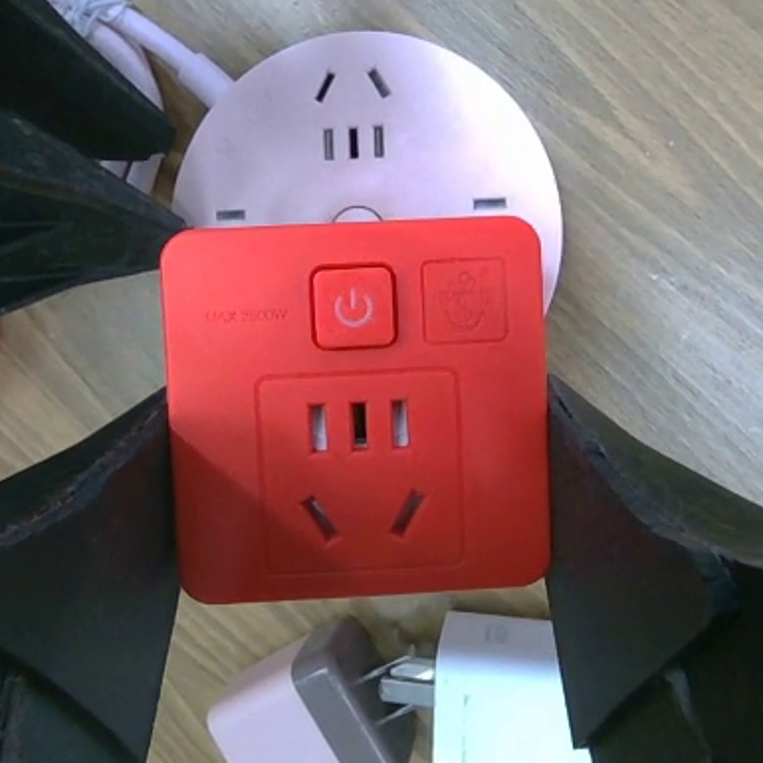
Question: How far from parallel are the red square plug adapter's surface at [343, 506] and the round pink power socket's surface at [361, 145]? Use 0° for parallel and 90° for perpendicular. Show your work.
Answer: Normal (right, down, forward): (0.01, 0.11, -0.99)
Other normal: (-0.21, 0.17, -0.96)
Result: 13 degrees

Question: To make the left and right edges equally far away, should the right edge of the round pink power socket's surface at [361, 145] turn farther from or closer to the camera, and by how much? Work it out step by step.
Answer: Normal (right, down, forward): (-0.21, 0.17, -0.96)
Result: turn it 14 degrees farther from the camera

